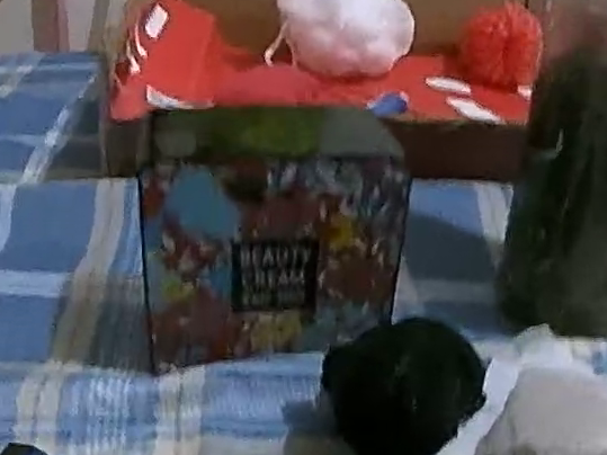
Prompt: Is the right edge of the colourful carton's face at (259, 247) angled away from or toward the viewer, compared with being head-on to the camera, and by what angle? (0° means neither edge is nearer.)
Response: Away from the viewer by 9°.

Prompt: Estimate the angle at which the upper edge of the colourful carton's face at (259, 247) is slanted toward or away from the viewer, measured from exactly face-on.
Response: Toward the viewer by 29°.

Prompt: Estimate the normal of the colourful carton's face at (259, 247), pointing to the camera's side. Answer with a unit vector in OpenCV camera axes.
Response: x=0.19, y=0.45, z=-0.87

